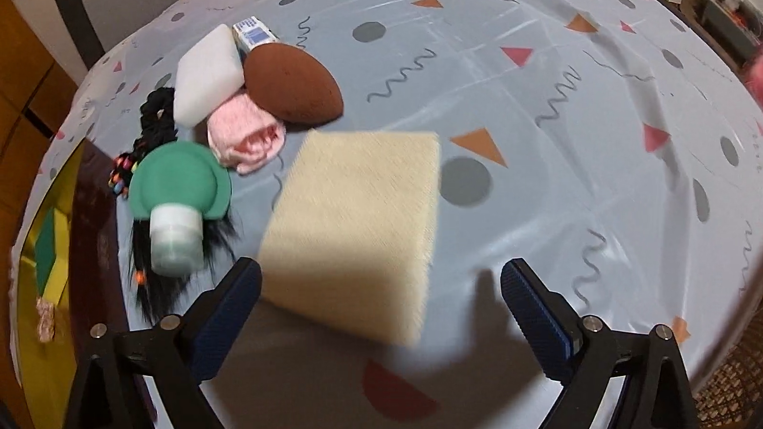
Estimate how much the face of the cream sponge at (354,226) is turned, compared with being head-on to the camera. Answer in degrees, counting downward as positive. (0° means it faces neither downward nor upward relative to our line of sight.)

-18

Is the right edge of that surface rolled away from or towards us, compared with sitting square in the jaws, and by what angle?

10° towards

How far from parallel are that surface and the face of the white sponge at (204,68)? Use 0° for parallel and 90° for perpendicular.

3°

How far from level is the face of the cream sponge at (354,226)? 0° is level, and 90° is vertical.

3°

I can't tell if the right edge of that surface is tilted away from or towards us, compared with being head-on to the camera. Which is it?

towards

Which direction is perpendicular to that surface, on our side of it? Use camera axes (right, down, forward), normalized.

(-0.17, -0.34, -0.93)

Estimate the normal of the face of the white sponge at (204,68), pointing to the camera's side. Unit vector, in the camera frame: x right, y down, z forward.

(-0.22, -0.31, -0.92)

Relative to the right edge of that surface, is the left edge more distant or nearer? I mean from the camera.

more distant

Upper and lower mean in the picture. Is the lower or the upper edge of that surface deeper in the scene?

upper

